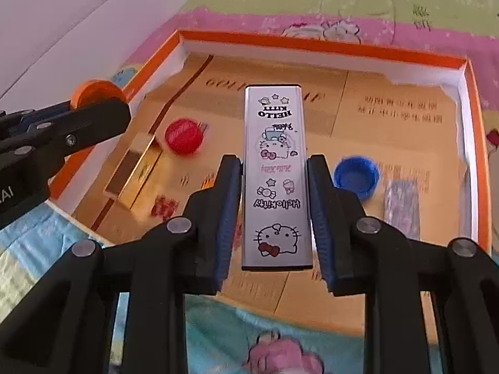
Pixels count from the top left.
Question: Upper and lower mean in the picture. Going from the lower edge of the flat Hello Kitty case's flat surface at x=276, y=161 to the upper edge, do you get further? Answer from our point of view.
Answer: yes

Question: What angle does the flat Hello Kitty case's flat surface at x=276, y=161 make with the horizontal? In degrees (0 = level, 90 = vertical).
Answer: 13°

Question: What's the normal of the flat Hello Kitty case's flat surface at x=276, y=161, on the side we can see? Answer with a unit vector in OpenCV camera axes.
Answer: [-0.07, -0.32, -0.94]

